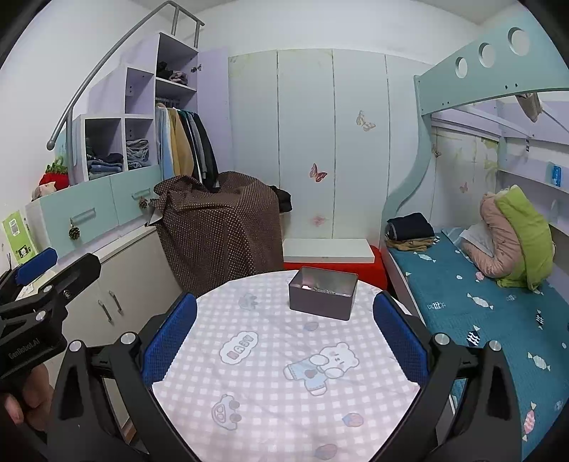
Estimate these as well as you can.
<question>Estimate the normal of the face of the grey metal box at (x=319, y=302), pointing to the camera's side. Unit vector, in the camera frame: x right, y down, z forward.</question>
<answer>(-0.42, 0.33, -0.85)</answer>
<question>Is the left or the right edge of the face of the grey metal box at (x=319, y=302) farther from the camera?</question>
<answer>left</answer>
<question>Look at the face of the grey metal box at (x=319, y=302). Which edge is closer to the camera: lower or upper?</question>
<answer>upper</answer>
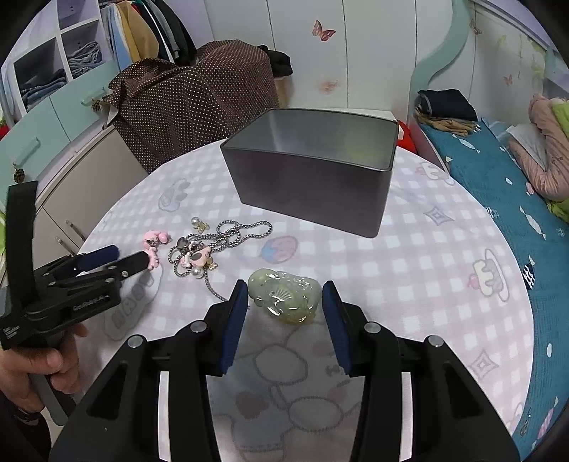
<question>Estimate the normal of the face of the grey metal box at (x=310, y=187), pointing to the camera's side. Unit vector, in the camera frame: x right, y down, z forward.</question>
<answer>(-0.45, 0.73, -0.52)</answer>
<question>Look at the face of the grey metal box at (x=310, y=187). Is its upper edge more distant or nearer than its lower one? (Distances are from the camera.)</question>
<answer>nearer</answer>
